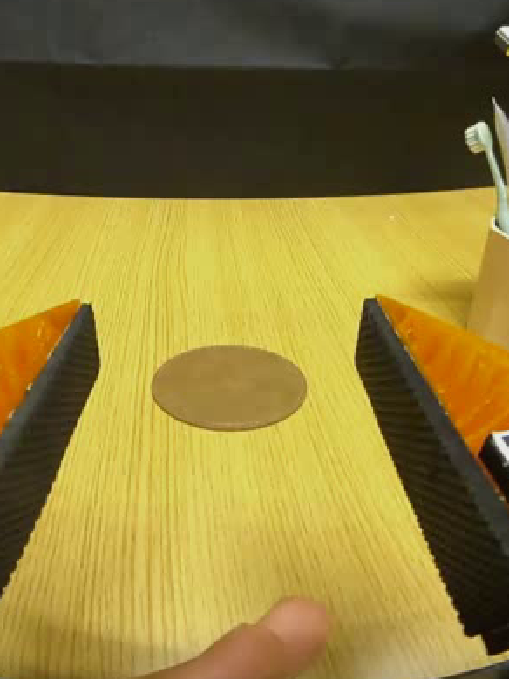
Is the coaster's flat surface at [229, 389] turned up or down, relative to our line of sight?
Up.
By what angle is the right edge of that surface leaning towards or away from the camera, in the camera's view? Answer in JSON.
{"direction": "away", "degrees": 1}
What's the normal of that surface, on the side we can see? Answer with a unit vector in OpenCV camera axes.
[0.03, -0.80, -0.59]
